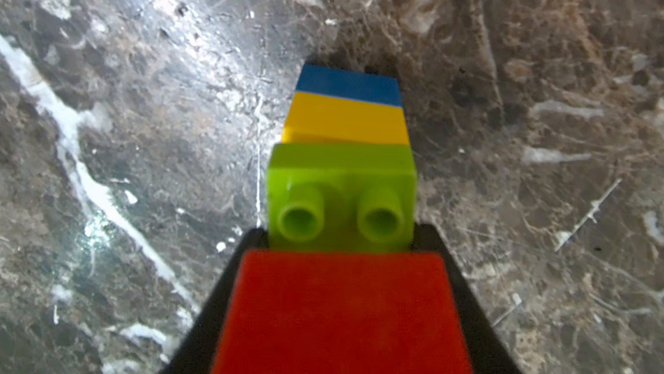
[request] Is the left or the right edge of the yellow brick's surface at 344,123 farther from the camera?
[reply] the right edge
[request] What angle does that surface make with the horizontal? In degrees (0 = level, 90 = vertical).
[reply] 88°
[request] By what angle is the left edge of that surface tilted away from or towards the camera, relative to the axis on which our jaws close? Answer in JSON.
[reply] {"direction": "towards", "degrees": 6}
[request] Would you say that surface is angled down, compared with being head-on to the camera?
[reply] nope
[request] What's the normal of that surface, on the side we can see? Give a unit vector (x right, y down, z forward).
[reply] x=0.10, y=-0.75, z=-0.66
